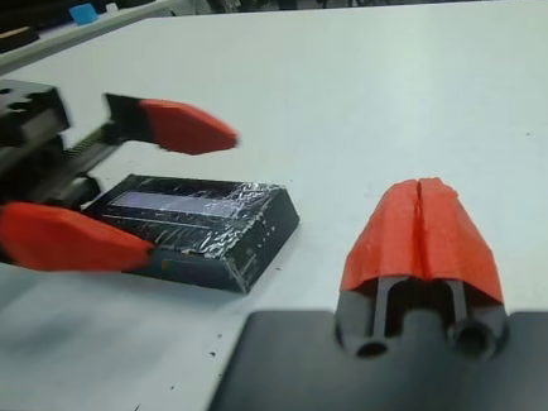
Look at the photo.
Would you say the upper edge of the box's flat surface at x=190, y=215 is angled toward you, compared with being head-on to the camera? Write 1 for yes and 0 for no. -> 0
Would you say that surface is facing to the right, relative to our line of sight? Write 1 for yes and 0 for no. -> 0
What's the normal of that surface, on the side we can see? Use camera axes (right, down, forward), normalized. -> (-0.33, -0.77, -0.55)
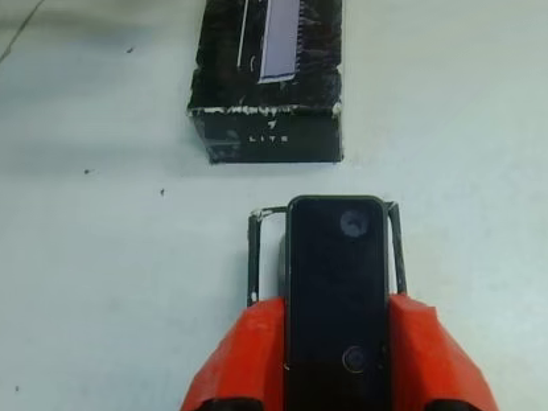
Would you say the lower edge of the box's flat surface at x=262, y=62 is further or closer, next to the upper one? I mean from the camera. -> Closer
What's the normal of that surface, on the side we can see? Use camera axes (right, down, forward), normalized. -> (-0.15, -0.55, -0.82)
